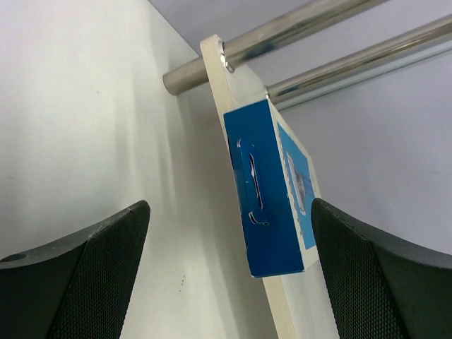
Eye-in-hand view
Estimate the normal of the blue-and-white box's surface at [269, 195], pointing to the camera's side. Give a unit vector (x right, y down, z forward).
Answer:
x=-0.32, y=-0.22, z=-0.92
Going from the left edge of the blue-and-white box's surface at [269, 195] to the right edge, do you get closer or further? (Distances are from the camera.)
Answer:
closer
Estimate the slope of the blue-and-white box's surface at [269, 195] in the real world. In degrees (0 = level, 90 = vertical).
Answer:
82°
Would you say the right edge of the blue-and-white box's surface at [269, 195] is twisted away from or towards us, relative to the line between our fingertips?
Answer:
towards
